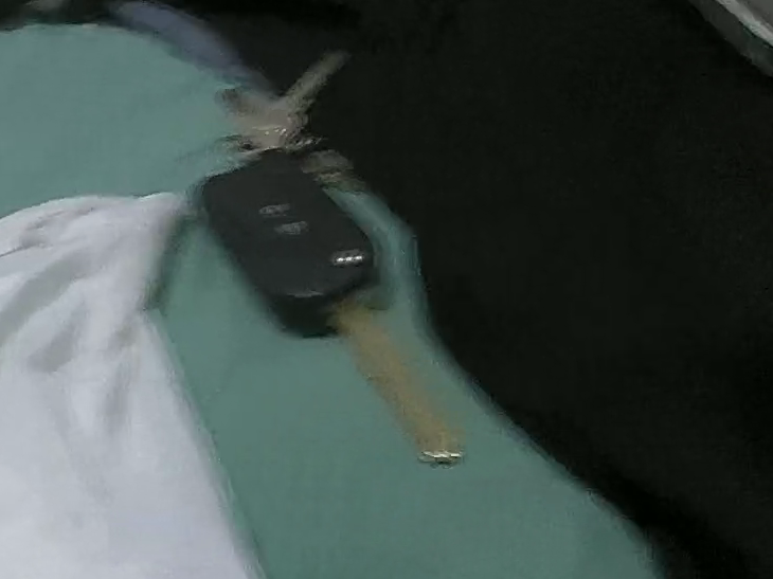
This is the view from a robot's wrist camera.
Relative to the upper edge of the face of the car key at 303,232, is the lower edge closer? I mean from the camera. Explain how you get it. Normal (right, down, forward): [-0.05, -0.69, -0.72]
Result: Yes.
